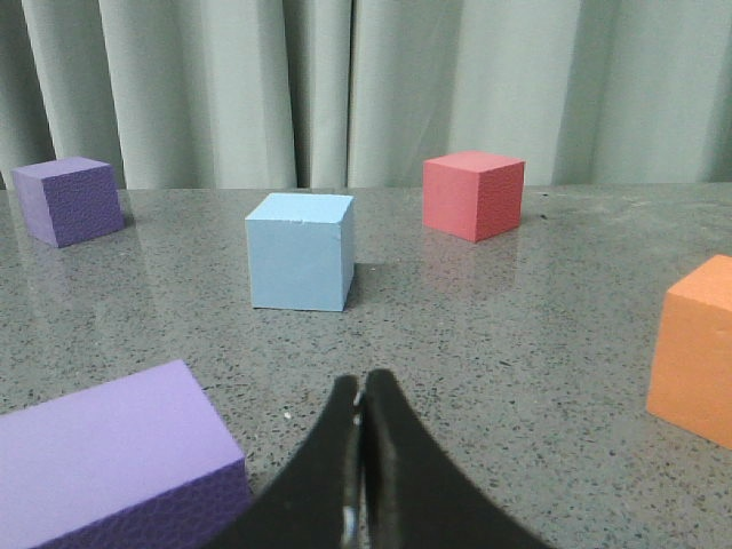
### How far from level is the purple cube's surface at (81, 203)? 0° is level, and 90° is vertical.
89 deg

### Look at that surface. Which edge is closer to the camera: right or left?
The left edge

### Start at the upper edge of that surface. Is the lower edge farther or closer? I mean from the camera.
Farther

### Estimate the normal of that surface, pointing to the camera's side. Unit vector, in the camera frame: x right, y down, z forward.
[0.80, 0.22, -0.56]

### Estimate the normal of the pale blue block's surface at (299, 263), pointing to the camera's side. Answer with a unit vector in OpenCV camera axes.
[-0.11, 0.41, -0.91]

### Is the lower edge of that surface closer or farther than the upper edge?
Farther

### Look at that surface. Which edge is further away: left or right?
The left edge

